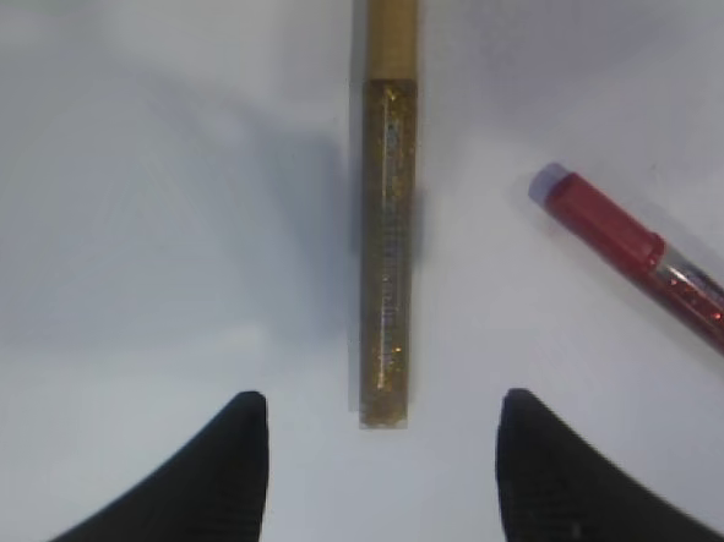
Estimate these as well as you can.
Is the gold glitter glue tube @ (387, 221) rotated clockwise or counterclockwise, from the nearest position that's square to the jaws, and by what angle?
Clockwise by 1 degree.
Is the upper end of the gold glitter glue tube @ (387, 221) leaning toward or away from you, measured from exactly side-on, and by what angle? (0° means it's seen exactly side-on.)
Toward me by 11 degrees.
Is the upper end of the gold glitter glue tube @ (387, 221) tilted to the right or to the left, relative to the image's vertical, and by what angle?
To the right by 2 degrees.
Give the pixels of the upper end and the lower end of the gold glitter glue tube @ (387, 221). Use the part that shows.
(394, 0) and (381, 428)
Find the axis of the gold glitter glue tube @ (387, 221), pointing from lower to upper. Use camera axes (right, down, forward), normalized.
[0.02, -0.97, -0.25]
